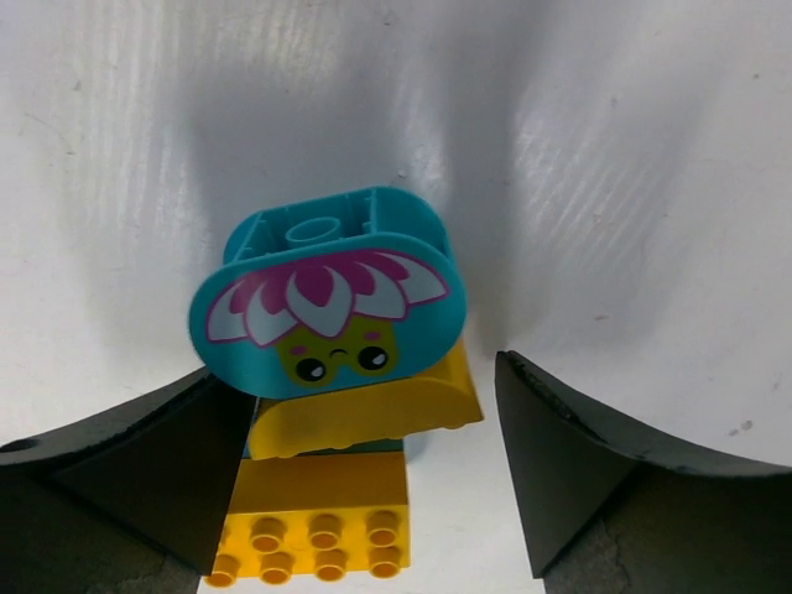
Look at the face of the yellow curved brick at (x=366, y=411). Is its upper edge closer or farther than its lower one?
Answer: closer
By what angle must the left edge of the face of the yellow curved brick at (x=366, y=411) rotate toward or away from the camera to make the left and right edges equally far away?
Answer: turn it away from the camera by 1 degree
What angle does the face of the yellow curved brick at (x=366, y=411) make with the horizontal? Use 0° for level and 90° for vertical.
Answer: 1 degree
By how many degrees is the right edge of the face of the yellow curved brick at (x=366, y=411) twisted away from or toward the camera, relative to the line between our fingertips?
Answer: away by 4 degrees
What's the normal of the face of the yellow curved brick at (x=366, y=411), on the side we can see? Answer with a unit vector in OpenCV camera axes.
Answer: (0.05, 0.52, -0.85)
